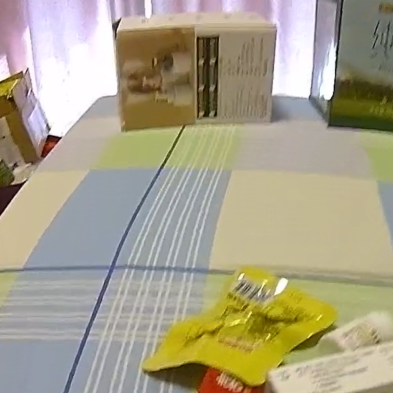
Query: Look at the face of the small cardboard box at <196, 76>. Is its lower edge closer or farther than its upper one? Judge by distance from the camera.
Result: farther
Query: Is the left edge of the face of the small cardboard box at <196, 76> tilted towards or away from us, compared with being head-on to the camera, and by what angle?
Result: 5 degrees towards
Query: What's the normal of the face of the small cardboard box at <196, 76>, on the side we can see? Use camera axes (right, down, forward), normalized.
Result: (0.10, 0.46, -0.88)
